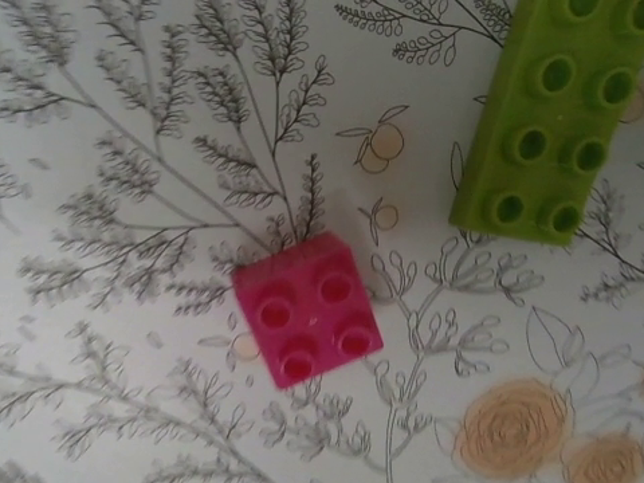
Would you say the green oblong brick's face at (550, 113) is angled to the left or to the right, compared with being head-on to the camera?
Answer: To the right
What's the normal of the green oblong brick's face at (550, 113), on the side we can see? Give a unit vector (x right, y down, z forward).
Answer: (0.16, 0.21, -0.97)
